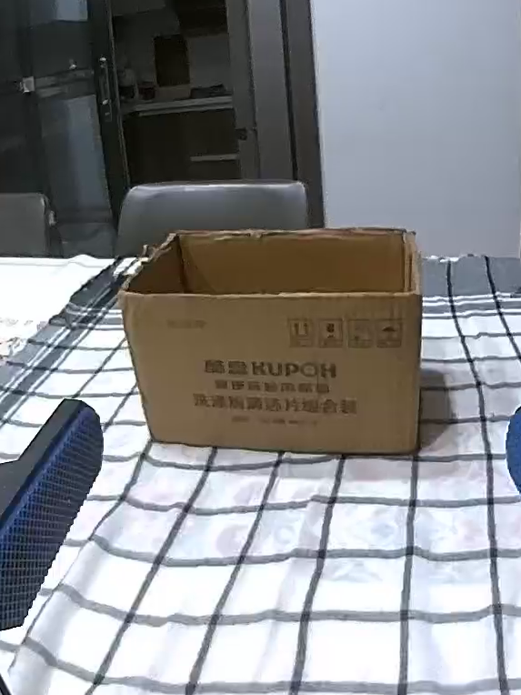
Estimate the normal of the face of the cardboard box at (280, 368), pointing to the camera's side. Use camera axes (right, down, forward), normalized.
x=-0.20, y=0.52, z=-0.83
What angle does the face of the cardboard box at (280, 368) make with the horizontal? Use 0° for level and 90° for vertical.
89°
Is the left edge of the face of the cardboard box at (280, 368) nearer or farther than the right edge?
Farther
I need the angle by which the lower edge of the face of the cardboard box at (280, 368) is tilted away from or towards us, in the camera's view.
34° away from us
